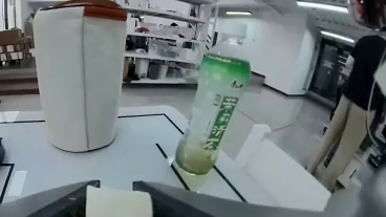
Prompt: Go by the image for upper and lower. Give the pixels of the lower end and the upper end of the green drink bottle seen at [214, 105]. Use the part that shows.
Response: [187, 172] and [233, 33]

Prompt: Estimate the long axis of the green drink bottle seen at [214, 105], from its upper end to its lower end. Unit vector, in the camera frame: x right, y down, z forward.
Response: (-0.27, 0.90, 0.33)

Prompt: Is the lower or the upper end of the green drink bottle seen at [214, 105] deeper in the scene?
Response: Lower

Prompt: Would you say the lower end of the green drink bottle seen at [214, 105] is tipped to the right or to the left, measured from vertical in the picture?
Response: Left

